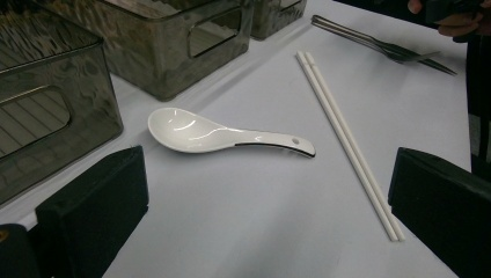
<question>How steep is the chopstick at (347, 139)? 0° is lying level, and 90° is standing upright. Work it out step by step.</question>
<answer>Ends: upper (302, 49); lower (398, 241)
Axis, lower to upper (right, down, forward): [-0.11, -0.74, 0.66]
Up: [0.12, -0.68, -0.73]
Result: 1 degree</answer>
